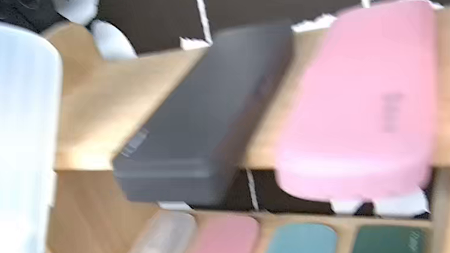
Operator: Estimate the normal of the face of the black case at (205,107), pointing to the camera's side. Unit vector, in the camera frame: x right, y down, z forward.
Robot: x=-0.21, y=-0.88, z=-0.43
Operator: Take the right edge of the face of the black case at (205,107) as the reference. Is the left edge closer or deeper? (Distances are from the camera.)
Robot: Deeper.
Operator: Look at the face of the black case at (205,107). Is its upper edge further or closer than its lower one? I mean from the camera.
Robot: Further.
